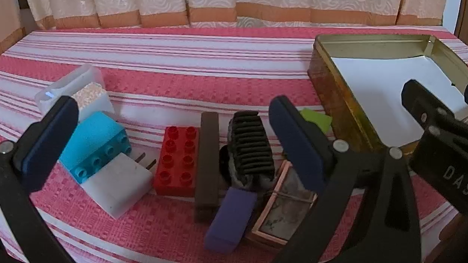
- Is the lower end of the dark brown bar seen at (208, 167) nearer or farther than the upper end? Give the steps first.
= Ends: lower (204, 222); upper (210, 111)
Axis, upper to lower (right, down, forward): [0.07, 0.76, -0.65]
Result: Nearer.
